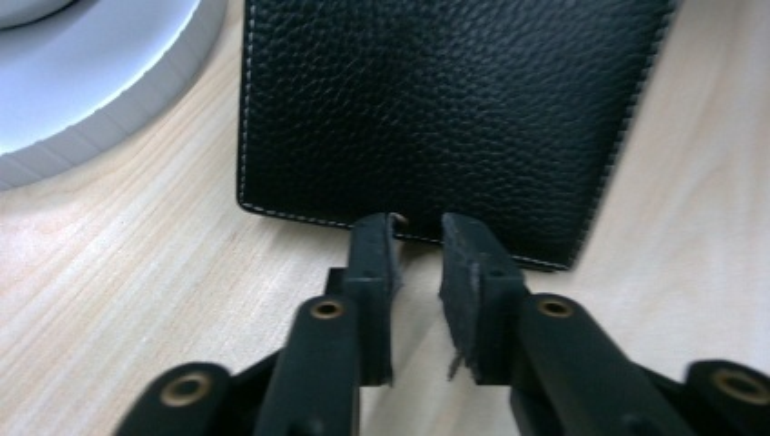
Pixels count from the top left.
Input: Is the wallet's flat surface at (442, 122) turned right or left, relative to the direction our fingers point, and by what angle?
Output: Left by 5°
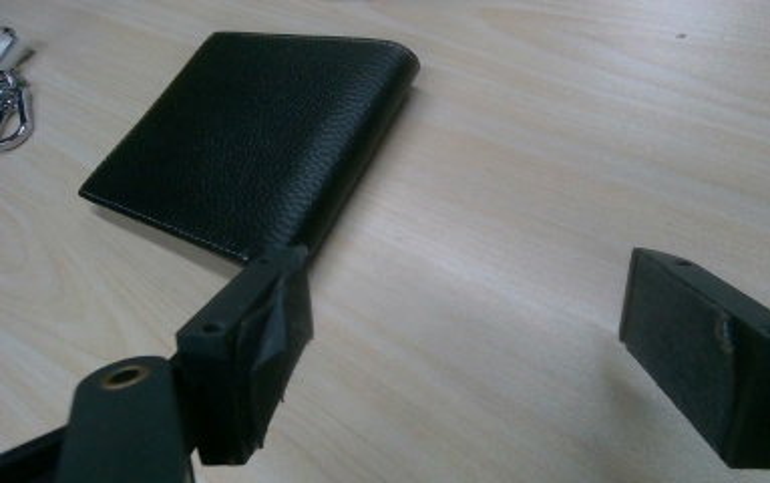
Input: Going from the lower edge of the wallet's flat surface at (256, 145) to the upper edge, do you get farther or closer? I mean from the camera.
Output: Farther
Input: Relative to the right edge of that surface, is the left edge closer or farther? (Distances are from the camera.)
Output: Farther
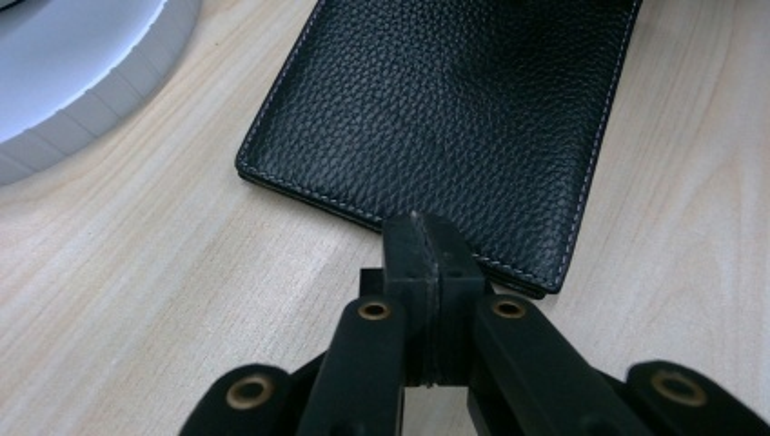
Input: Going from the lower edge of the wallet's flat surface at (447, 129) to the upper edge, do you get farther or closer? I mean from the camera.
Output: Farther
